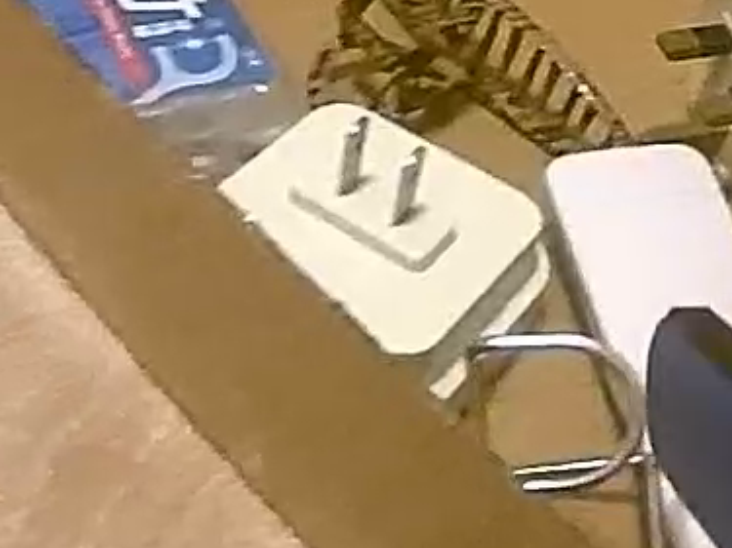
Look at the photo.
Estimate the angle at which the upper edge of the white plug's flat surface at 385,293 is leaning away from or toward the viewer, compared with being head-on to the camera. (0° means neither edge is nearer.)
41° away from the viewer.
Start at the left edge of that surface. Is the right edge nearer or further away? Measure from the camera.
Further away.
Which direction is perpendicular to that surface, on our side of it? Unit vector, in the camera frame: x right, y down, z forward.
[0.17, -0.65, -0.74]
